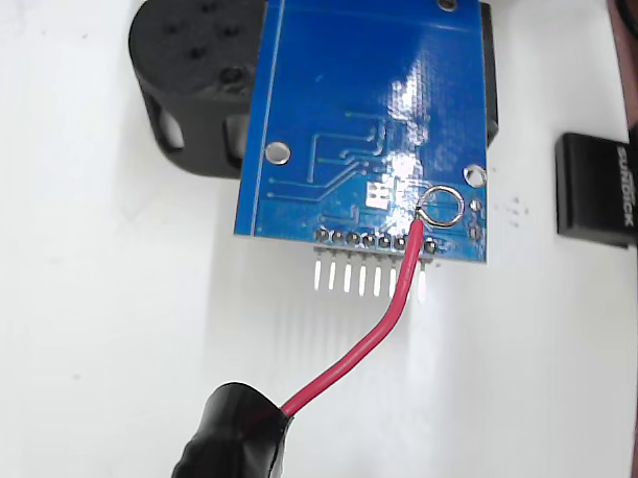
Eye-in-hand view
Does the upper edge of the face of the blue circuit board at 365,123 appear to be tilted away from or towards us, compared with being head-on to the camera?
away
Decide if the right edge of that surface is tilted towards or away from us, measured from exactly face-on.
away
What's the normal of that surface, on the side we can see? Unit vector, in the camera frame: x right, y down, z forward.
[0.07, -0.35, -0.93]
